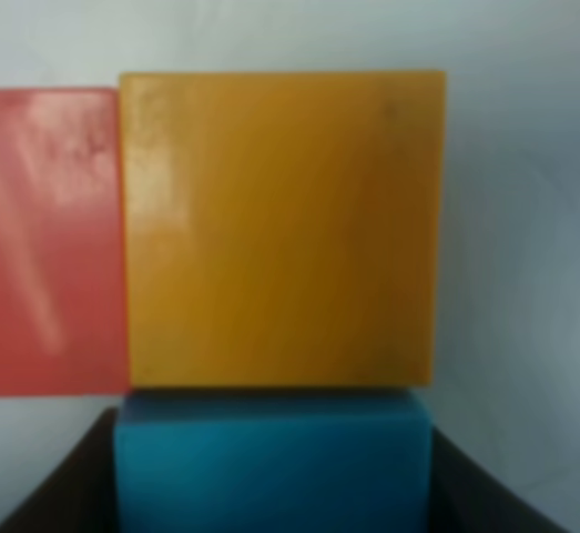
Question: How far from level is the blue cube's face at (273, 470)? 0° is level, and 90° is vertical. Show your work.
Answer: Normal (right, down, forward): x=0.11, y=0.20, z=-0.97
Up: x=0.09, y=0.17, z=-0.98
Result: 2 degrees

